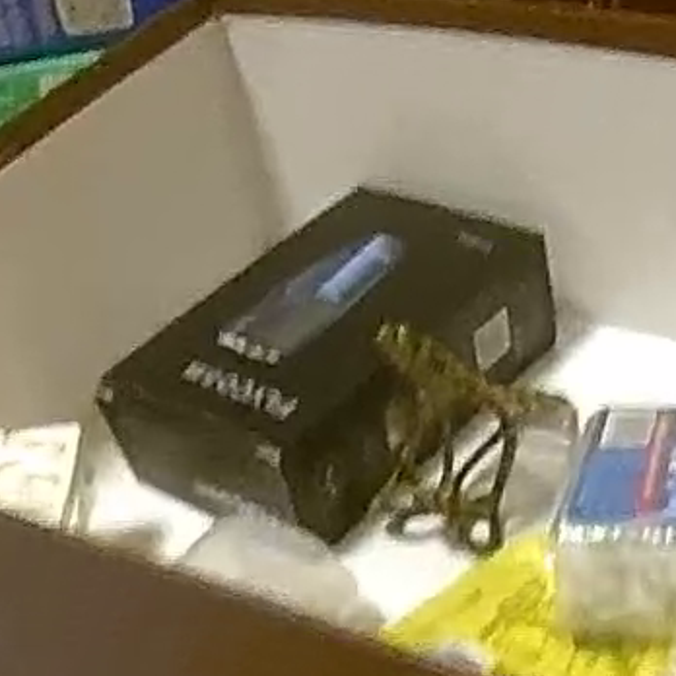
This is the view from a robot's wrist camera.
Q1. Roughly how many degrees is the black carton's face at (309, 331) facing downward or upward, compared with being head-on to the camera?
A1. up by 55°

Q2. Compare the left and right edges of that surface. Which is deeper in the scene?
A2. left

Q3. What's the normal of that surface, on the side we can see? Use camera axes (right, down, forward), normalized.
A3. x=-0.16, y=-0.81, z=-0.57

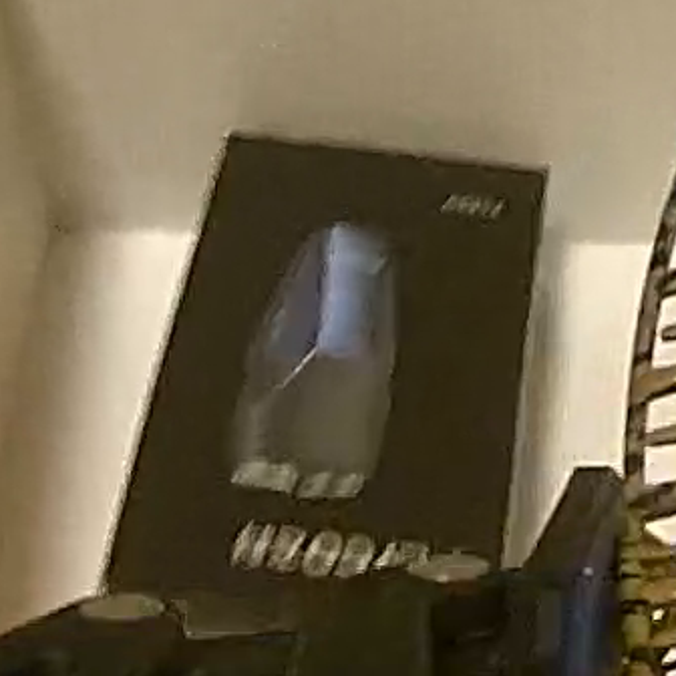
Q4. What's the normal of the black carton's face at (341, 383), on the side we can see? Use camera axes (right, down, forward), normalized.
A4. x=-0.02, y=-0.60, z=-0.80

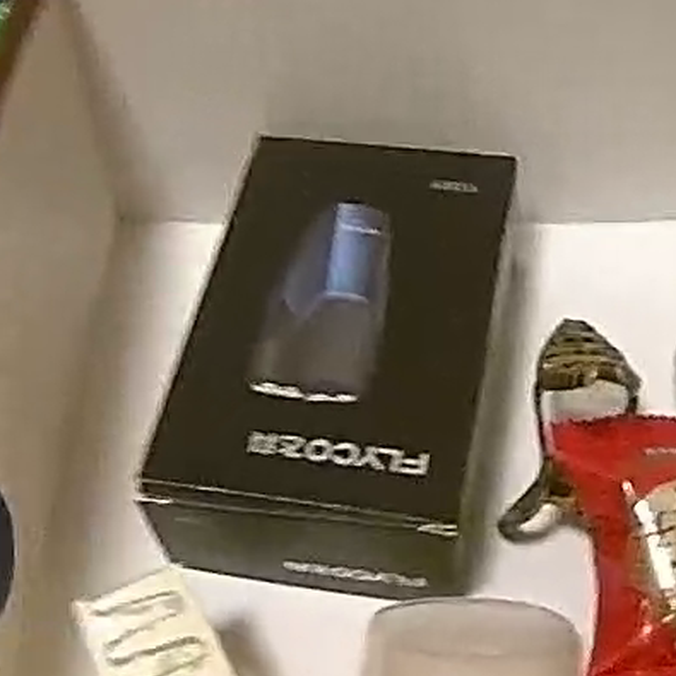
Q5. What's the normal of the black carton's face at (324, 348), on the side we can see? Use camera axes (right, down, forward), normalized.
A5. x=-0.06, y=-0.62, z=-0.78

